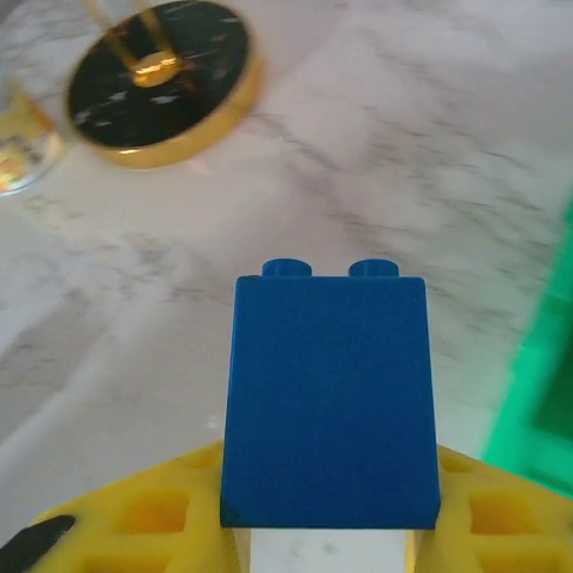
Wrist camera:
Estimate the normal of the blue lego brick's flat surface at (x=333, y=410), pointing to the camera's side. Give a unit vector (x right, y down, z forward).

x=-0.12, y=-0.37, z=-0.92

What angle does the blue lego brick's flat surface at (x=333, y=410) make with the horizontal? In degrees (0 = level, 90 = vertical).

9°

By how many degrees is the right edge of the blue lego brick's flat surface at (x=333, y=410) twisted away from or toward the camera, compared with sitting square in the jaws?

2° toward

